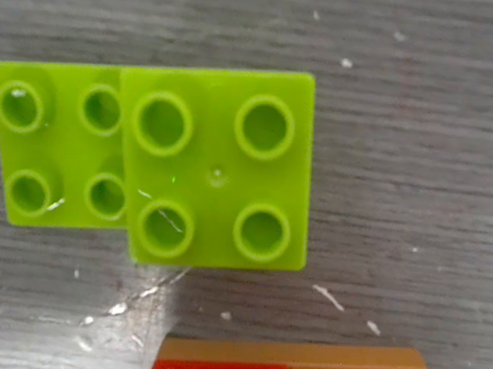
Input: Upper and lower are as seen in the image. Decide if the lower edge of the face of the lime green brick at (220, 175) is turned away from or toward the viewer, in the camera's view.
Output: away
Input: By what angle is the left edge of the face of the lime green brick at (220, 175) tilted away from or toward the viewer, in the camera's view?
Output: 12 degrees away
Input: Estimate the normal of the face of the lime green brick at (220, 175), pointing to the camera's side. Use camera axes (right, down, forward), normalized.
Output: [-0.15, 0.18, -0.97]
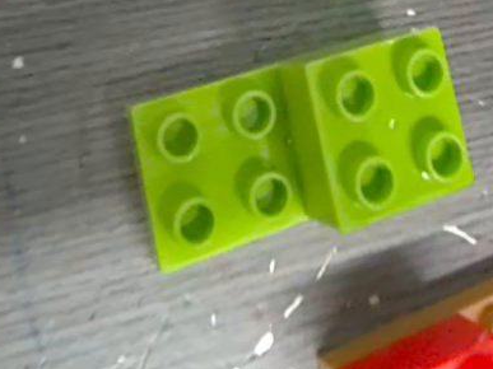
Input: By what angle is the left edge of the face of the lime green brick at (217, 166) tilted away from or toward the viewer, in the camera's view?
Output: 13 degrees toward
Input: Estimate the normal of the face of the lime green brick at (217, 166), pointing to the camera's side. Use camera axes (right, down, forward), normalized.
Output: [0.25, 0.12, -0.96]
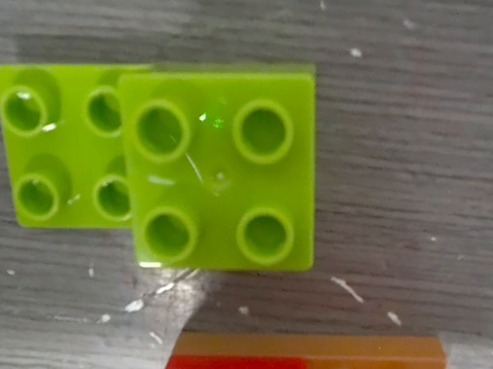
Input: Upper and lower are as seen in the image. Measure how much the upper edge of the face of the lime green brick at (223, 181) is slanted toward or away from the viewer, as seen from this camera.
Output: 19 degrees toward
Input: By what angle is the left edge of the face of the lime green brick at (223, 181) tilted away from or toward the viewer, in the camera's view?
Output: 14 degrees away
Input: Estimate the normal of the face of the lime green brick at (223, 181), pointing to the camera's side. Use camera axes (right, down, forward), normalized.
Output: [-0.18, 0.32, -0.93]
